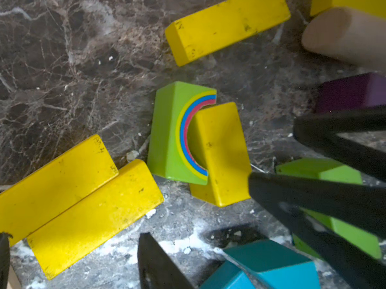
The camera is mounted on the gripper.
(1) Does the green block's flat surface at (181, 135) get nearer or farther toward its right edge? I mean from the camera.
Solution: Farther
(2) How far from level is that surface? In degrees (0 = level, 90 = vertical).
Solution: 0 deg
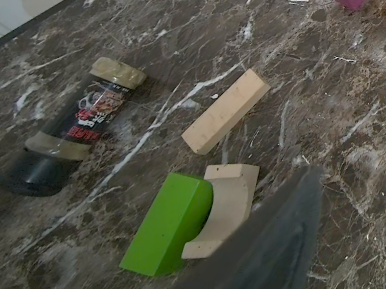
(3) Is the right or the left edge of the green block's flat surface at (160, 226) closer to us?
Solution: The right edge
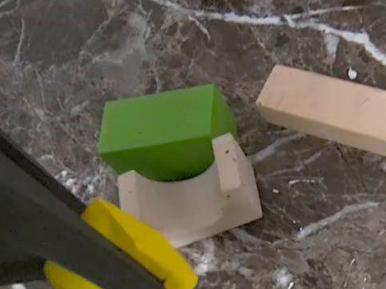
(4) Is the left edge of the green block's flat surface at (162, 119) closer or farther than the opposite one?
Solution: Farther
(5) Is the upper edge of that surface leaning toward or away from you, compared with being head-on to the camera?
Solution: Away from me
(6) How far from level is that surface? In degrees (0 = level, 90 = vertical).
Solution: 0 deg
